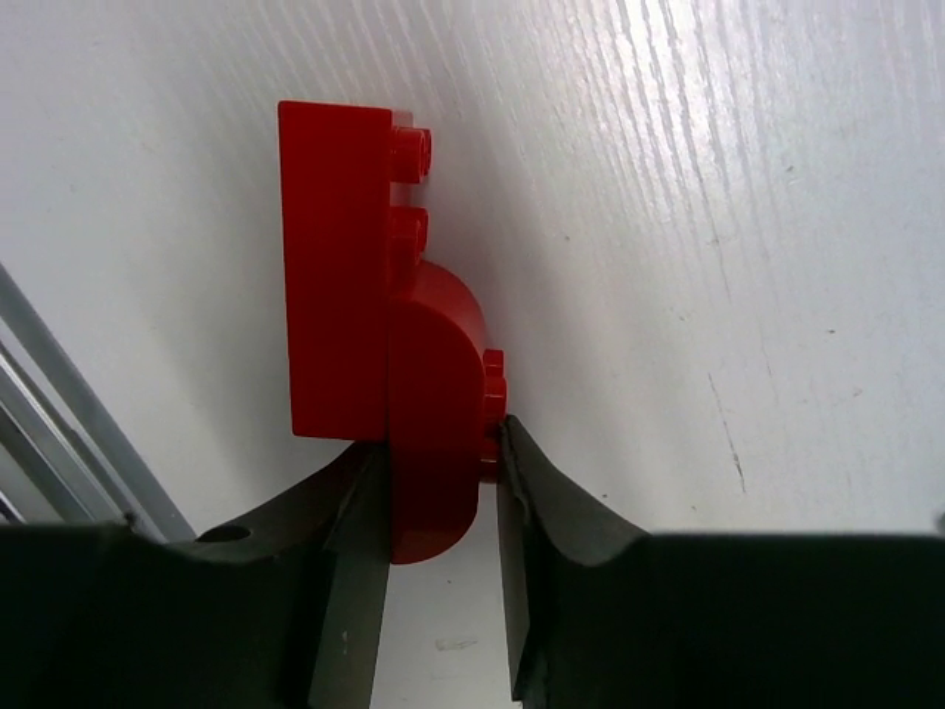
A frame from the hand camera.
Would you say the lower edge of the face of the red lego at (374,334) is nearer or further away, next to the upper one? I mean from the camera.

Further away.

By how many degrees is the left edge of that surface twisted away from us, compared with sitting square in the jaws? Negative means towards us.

-2

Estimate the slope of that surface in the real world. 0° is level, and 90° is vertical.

6 degrees.

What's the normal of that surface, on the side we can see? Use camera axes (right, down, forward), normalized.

(0.03, 0.35, -0.93)

